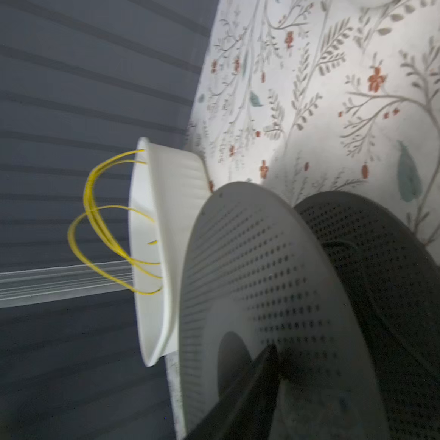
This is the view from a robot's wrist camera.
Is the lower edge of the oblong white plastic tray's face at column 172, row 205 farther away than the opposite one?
no
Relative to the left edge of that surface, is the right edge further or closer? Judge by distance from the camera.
further
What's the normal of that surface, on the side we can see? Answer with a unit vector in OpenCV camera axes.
x=0.42, y=-0.60, z=-0.68
